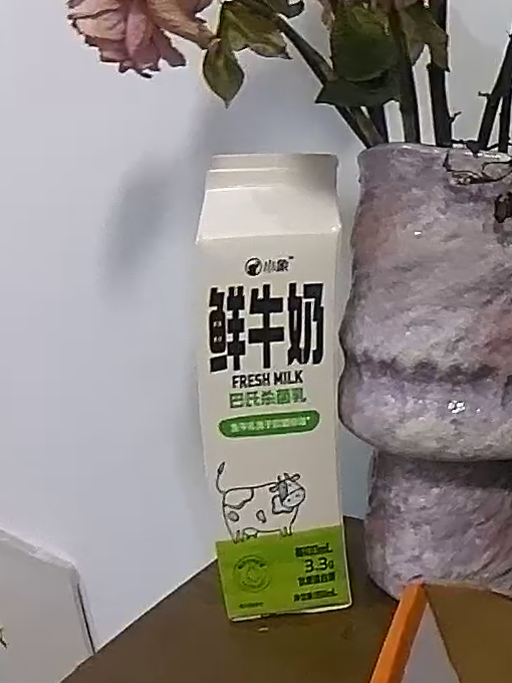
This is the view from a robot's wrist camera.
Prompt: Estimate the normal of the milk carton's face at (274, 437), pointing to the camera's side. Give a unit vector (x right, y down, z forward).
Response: [-0.02, 0.19, -0.98]

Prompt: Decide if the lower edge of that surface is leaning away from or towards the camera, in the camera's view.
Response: Away

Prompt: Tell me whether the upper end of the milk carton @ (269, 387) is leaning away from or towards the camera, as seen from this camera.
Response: Towards

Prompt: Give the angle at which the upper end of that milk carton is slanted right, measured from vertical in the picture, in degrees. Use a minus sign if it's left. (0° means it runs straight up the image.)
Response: -3

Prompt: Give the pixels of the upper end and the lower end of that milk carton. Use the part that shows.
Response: (272, 155) and (294, 618)

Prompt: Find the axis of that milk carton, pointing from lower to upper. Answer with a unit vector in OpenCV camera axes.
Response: [-0.05, -0.98, -0.16]

